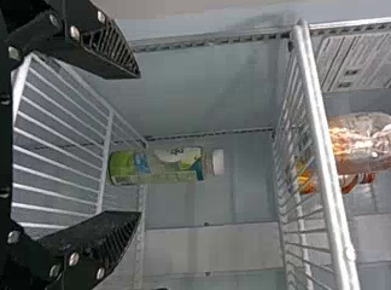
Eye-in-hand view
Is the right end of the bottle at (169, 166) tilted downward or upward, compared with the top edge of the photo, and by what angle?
3° up
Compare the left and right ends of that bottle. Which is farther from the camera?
left
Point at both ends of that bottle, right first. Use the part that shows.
(223, 163) and (109, 169)
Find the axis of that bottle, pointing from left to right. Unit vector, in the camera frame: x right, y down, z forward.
x=0.99, y=-0.06, z=-0.13
